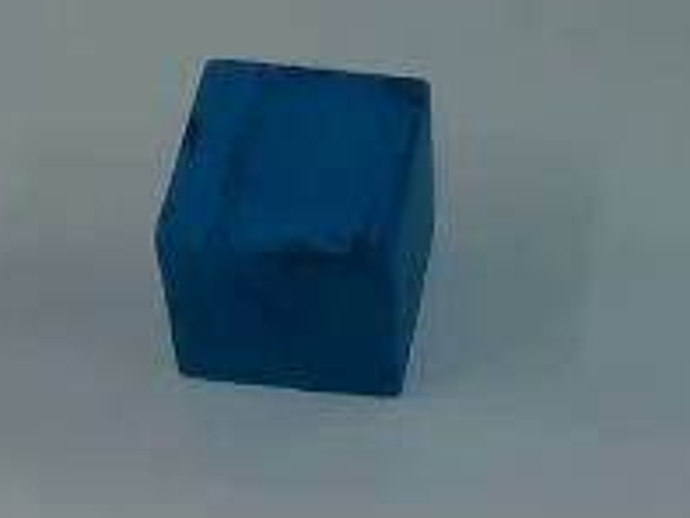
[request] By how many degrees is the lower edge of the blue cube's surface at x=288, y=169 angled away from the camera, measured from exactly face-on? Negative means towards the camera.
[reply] -42
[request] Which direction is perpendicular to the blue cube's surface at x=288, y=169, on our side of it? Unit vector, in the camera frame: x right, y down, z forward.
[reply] [-0.08, -0.63, -0.77]
